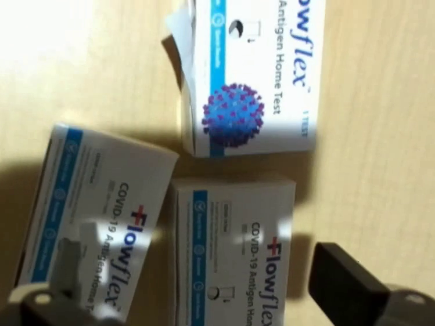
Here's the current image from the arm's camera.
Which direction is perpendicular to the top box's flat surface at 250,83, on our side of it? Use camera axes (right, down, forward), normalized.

x=0.28, y=0.12, z=-0.95

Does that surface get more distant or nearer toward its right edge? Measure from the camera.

More distant

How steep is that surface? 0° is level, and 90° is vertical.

3 degrees

